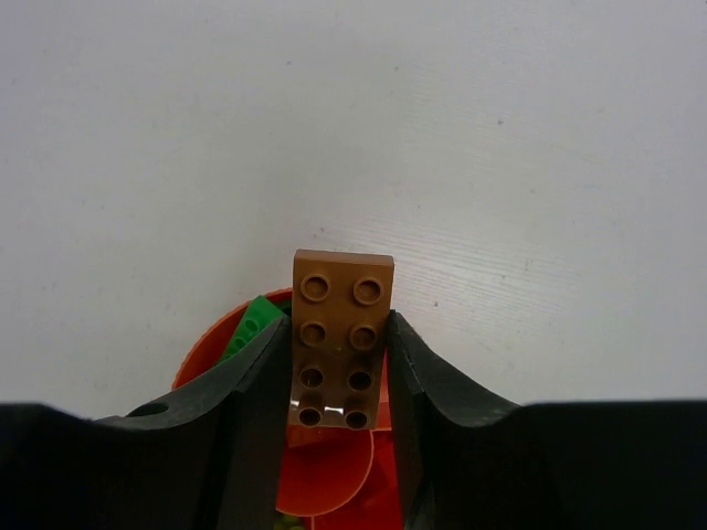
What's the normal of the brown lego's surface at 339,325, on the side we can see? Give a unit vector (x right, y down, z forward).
[-0.01, 0.27, -0.96]
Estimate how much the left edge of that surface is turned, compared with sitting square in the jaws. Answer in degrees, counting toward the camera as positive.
0
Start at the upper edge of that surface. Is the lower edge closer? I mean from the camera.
Nope
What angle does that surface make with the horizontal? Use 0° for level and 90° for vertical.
24°
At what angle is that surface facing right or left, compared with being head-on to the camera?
2° left
